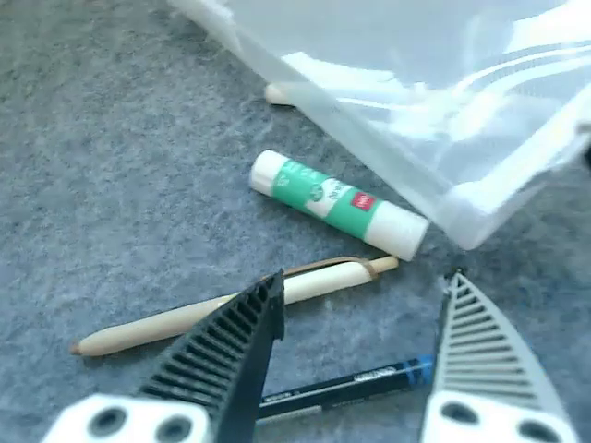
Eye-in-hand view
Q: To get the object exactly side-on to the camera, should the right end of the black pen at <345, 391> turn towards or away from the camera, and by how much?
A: 0 degrees
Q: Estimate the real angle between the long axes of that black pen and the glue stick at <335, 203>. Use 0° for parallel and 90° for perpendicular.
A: 44 degrees
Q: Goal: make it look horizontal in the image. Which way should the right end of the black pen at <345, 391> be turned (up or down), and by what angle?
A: turn it 14 degrees down
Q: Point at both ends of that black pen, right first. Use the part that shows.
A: <435, 368> and <255, 414>
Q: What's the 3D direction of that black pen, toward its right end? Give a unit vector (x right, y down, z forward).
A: (0.97, -0.25, -0.01)
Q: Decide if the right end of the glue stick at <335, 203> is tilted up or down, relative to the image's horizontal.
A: down
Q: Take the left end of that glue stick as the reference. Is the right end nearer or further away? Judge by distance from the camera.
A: nearer
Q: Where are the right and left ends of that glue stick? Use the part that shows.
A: <419, 245> and <254, 162>
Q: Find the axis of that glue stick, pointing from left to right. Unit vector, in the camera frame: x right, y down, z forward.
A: (0.86, 0.45, -0.25)
